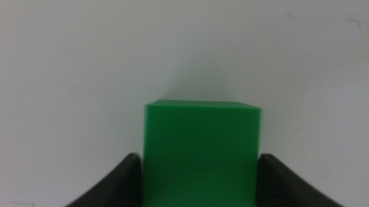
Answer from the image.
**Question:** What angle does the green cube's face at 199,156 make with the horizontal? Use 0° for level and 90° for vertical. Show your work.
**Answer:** Normal (right, down, forward): [0.05, 0.02, -1.00]
Up: [0.02, 0.06, -1.00]
Result: 3 degrees

